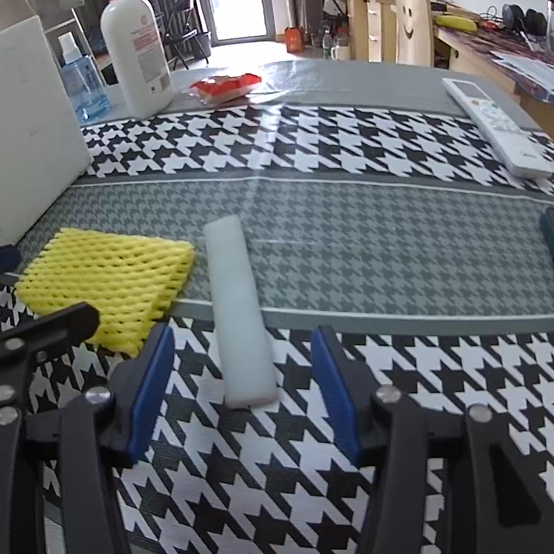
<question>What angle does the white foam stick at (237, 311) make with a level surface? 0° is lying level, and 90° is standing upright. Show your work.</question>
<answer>Ends: lower (255, 405); upper (221, 217)
Axis, upper to lower (right, down, forward): x=0.22, y=0.82, z=-0.53
Up: x=-0.06, y=-0.59, z=-0.81
Result: 4 deg</answer>
